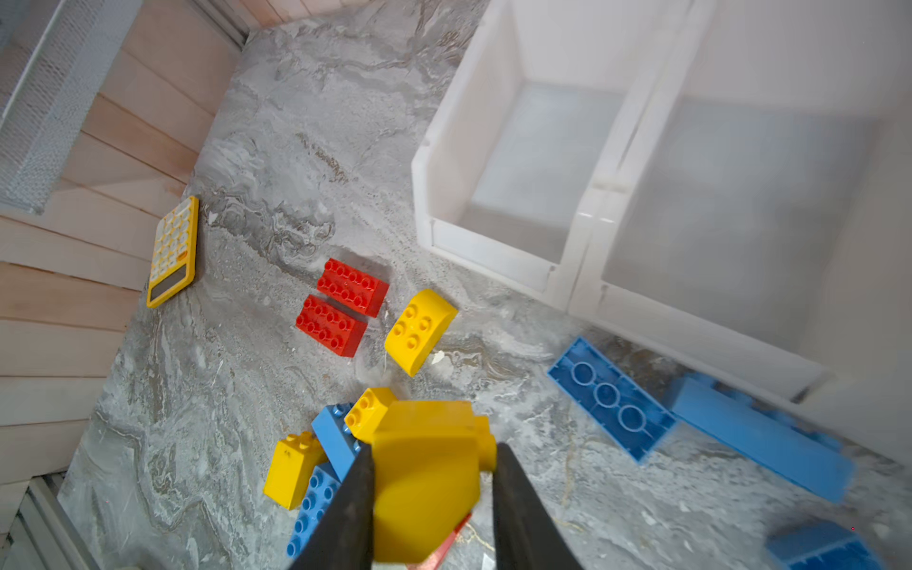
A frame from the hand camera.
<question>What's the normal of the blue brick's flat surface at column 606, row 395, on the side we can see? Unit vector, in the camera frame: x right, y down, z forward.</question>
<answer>(-0.29, -0.29, -0.91)</answer>
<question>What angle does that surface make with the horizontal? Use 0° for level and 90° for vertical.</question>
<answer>4°</answer>
